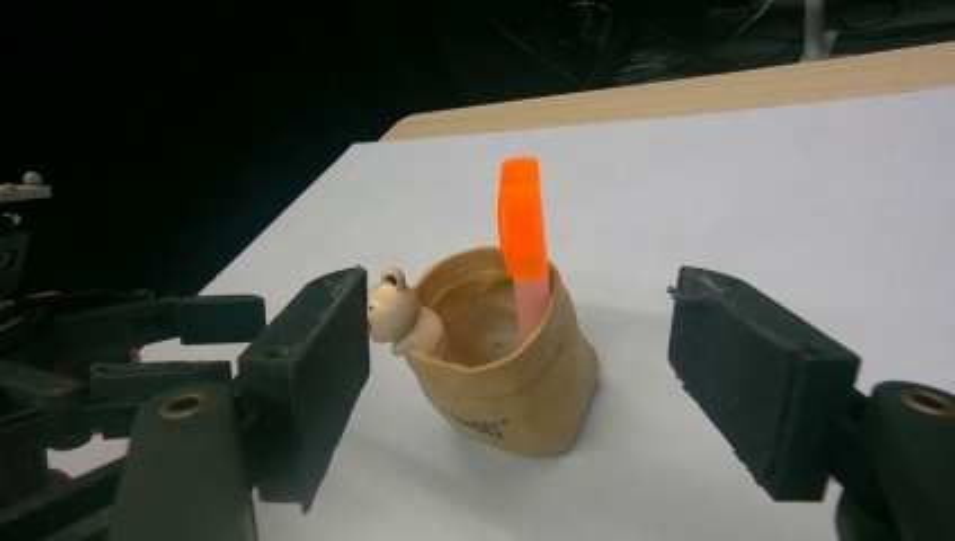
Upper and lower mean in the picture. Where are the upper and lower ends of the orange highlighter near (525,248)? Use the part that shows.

(514,158) and (536,338)

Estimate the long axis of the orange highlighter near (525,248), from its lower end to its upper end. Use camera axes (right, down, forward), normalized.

(-0.16, -0.81, -0.56)

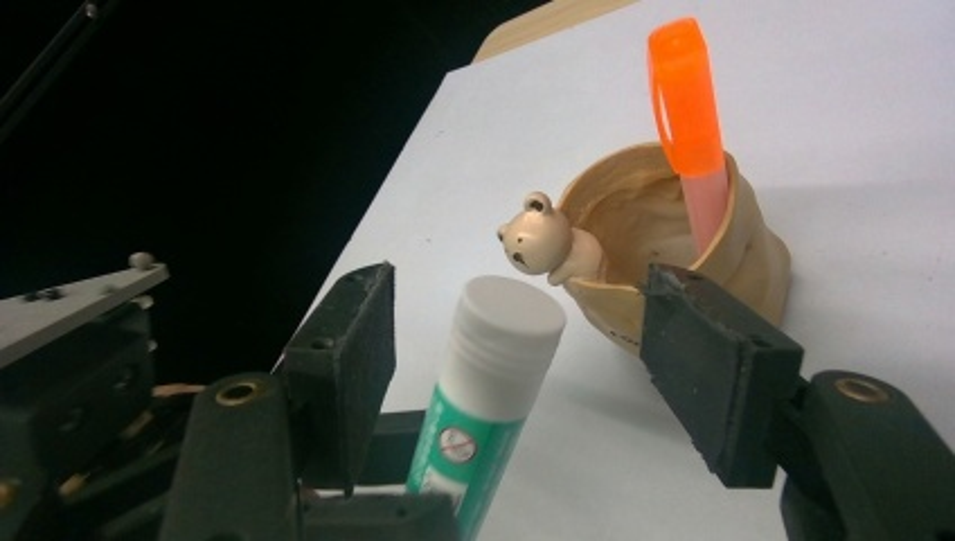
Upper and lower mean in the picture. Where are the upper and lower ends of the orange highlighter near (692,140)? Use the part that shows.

(666,24) and (716,251)

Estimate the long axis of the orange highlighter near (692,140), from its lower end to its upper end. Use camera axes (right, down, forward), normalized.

(-0.44, -0.67, -0.60)

